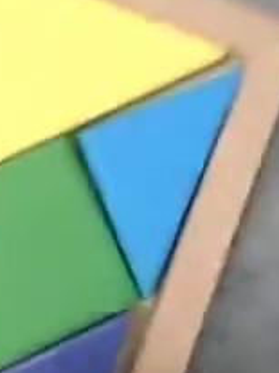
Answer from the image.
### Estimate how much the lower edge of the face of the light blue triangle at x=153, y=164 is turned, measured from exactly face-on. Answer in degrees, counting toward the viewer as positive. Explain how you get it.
Normal (right, down, forward): [0.18, -0.13, -0.98]
Result: 9

